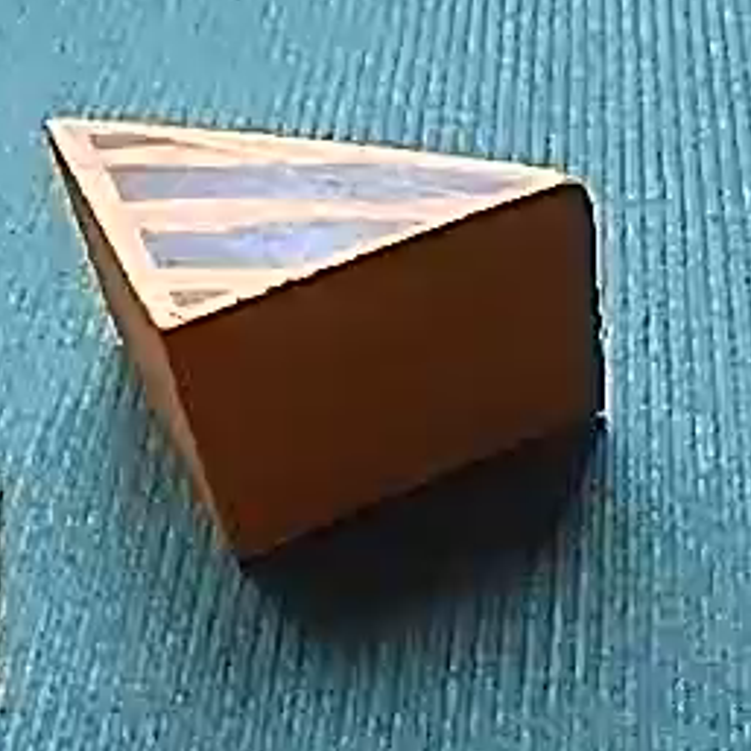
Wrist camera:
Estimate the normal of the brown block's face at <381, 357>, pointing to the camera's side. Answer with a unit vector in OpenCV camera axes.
x=0.37, y=0.57, z=-0.74

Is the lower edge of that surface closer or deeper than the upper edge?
Deeper

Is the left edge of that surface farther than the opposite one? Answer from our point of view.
No

